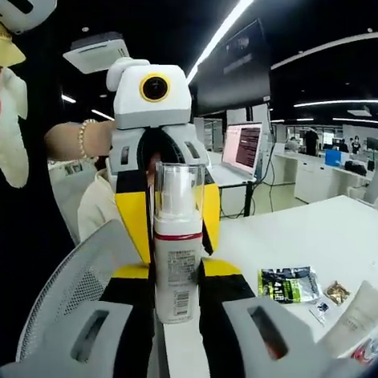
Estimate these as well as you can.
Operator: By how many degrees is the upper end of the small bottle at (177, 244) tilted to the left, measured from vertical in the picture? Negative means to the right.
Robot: -3
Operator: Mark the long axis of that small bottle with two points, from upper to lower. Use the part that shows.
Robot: (180, 163) and (173, 323)
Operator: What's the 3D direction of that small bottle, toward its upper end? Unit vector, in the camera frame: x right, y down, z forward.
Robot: x=0.04, y=-1.00, z=-0.01
